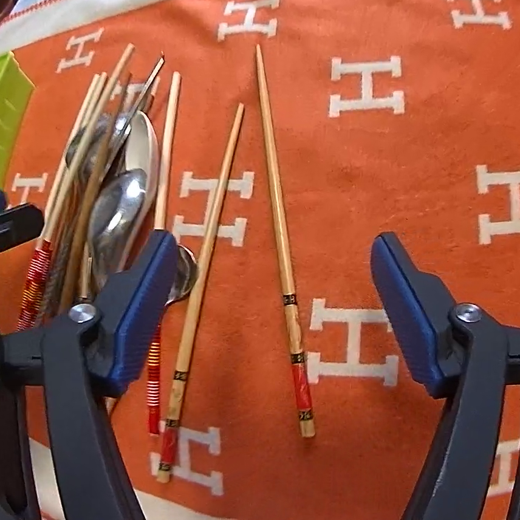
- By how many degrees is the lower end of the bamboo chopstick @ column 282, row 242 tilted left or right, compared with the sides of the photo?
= Right by 7 degrees.
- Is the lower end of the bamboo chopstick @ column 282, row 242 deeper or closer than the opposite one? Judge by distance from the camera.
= Closer.
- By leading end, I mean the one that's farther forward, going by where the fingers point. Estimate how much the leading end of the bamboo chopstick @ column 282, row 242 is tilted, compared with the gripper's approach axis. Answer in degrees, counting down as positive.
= -47
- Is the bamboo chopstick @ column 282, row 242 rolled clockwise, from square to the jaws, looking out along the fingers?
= No.
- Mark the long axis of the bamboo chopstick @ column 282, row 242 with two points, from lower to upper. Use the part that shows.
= column 307, row 437 and column 257, row 45
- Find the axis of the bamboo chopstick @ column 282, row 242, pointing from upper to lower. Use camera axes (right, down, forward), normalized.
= [0.10, 0.98, -0.18]
